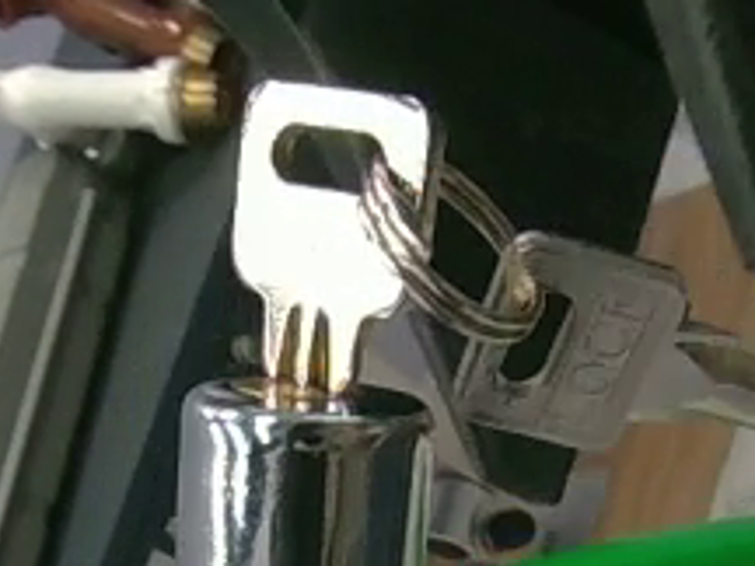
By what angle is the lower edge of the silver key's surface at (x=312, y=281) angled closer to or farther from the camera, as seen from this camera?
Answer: Closer by 2 degrees.
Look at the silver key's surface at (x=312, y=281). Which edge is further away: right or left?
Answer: Left.
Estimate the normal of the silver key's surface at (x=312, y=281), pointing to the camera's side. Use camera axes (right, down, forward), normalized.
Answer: (-0.34, -0.03, -0.94)
